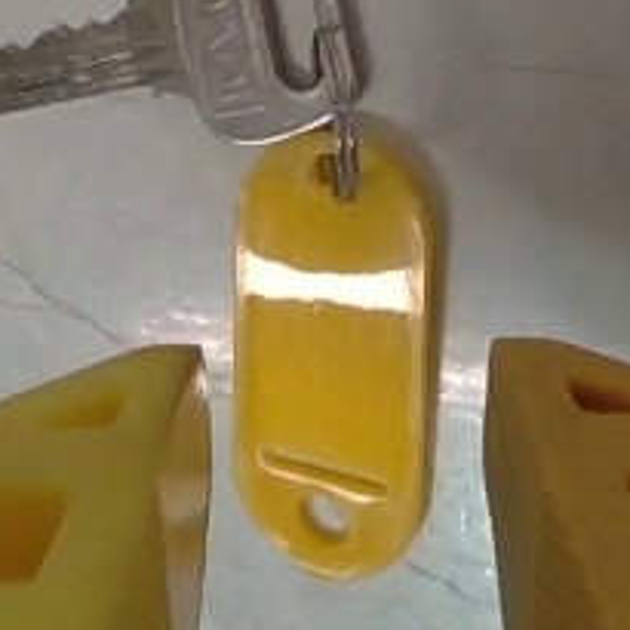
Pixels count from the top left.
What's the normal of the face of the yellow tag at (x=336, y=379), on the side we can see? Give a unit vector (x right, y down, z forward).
[-0.42, 0.35, -0.84]
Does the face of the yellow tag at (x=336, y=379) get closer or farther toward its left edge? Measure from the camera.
farther
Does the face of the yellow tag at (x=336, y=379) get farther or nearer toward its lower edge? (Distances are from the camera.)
farther
